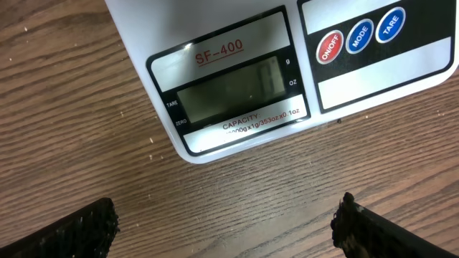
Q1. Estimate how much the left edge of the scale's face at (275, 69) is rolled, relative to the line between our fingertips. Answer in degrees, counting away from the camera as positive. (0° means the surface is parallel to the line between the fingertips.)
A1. -3

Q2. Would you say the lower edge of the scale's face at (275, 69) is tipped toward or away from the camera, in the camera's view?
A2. away from the camera

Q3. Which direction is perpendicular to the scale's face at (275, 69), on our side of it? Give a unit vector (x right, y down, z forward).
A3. (0.04, 0.38, -0.92)

